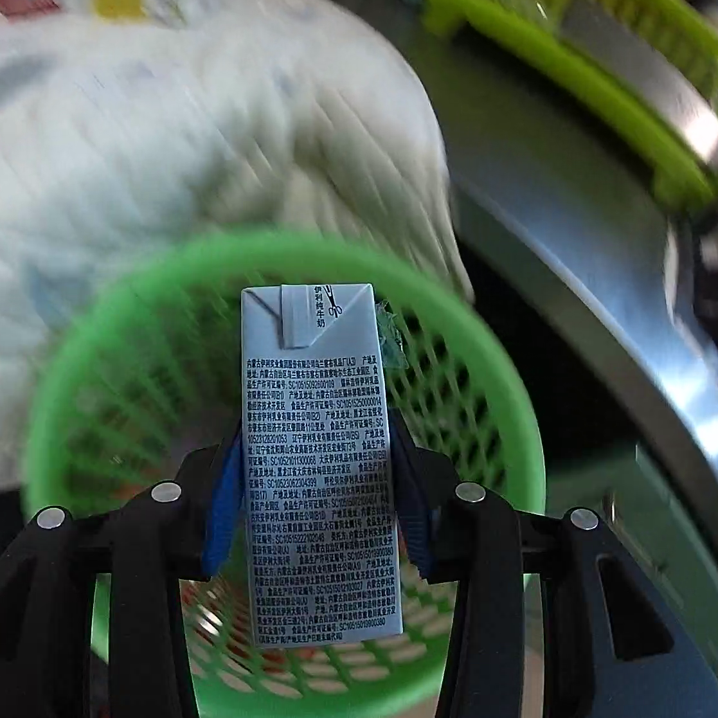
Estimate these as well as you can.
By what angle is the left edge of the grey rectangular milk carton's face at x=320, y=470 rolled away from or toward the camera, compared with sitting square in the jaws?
3° toward the camera
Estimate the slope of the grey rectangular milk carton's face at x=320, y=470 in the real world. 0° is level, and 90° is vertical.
10°
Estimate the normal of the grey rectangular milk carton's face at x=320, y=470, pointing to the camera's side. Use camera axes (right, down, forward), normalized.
x=0.16, y=-0.28, z=-0.95
